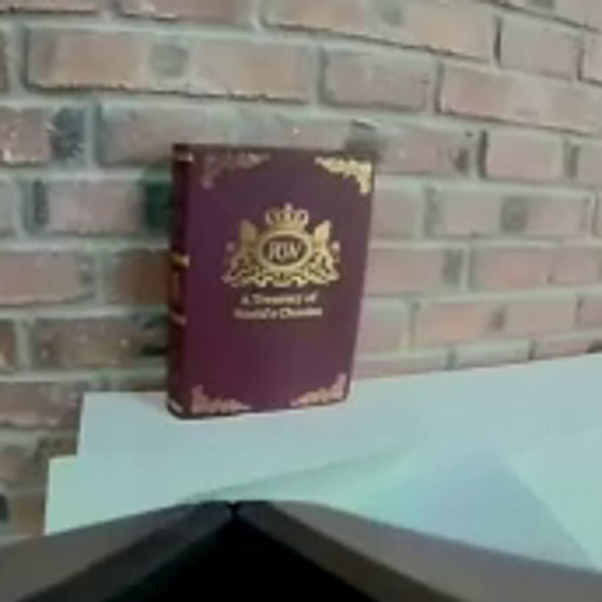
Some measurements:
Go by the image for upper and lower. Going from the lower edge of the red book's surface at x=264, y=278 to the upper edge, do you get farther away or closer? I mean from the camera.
Closer

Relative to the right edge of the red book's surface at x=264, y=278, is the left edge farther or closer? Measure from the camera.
Closer

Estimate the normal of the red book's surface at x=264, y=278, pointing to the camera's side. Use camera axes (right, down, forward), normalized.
[0.39, 0.31, -0.87]

